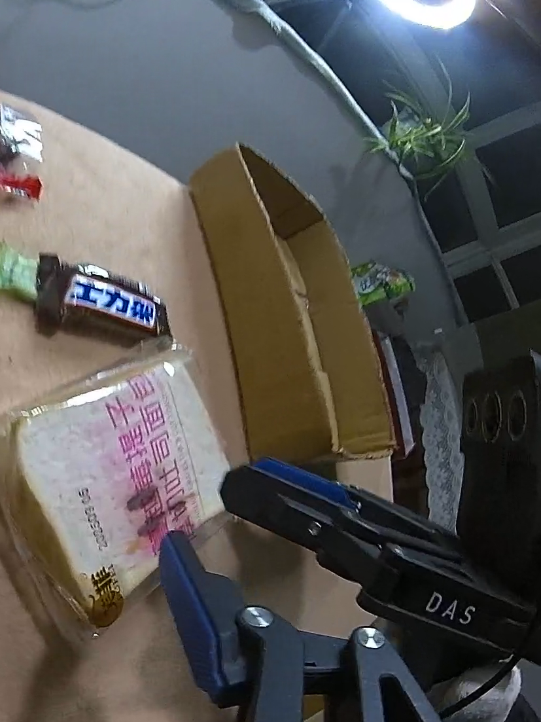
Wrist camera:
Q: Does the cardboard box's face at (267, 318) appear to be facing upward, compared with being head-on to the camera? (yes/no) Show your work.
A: Normal (right, down, forward): x=-0.64, y=-0.09, z=-0.76
Result: yes
